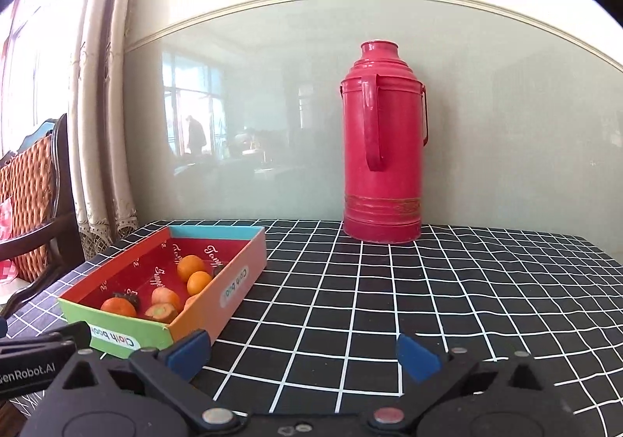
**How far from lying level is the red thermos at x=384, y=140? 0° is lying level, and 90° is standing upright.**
87 degrees

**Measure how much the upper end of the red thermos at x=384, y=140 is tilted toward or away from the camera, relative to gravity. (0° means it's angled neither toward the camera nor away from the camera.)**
Toward the camera by 1 degree

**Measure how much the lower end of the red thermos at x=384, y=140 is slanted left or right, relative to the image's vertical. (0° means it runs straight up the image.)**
Left by 2 degrees

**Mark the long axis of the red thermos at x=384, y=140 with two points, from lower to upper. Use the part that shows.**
x=376, y=243 and x=384, y=40

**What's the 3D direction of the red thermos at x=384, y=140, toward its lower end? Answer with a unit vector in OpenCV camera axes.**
(-0.01, 0.95, 0.30)

